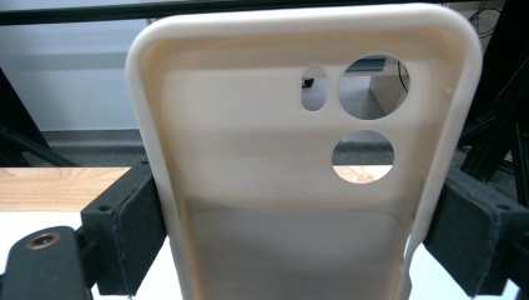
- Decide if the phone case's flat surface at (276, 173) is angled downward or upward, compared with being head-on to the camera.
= down
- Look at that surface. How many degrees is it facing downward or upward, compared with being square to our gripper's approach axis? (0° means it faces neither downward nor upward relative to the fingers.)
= 8° down
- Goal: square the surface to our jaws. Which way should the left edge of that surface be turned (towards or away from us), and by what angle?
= turn it 3° towards us
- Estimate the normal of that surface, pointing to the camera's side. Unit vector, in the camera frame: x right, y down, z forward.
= (-0.05, 0.42, -0.91)
